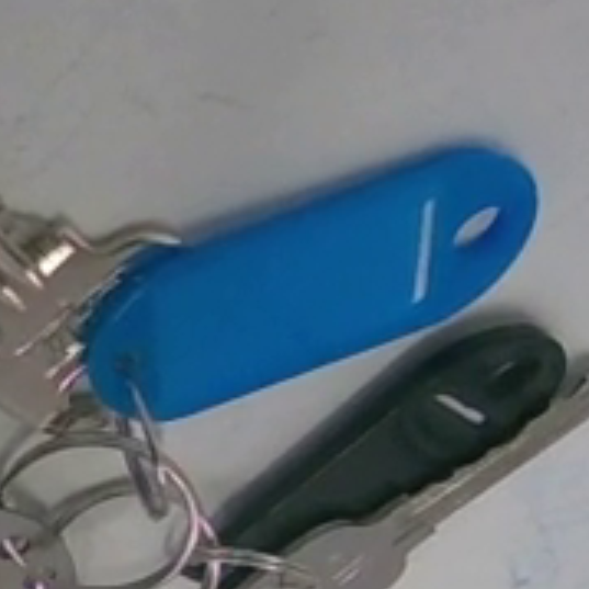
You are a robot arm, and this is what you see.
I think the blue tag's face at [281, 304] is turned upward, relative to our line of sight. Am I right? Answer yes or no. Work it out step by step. Normal (right, down, forward): x=0.51, y=0.51, z=-0.69
Result: no
